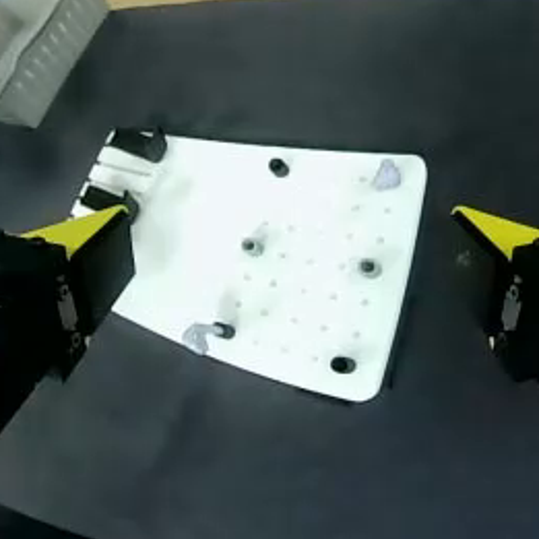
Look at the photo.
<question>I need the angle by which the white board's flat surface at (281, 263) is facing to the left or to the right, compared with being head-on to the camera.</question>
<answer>24 deg left</answer>
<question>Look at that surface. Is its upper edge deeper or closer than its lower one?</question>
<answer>Deeper</answer>
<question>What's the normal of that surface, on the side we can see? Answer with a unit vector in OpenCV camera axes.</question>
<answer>x=-0.42, y=-0.25, z=-0.87</answer>
